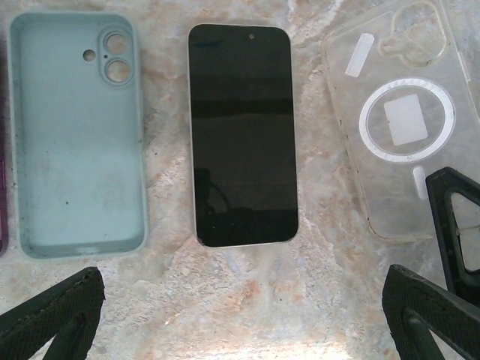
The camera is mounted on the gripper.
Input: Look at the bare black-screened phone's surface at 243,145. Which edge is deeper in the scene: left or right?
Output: the right edge
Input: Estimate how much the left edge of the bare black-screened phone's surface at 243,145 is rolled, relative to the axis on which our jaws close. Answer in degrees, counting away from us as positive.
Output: -11
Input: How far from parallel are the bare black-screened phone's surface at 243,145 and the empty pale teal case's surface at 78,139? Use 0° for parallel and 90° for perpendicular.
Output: 1°
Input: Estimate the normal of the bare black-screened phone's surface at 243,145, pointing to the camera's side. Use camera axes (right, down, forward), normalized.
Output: x=0.18, y=-0.01, z=-0.98
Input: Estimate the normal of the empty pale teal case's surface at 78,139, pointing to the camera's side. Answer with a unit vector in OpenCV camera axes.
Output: x=0.18, y=-0.03, z=-0.98
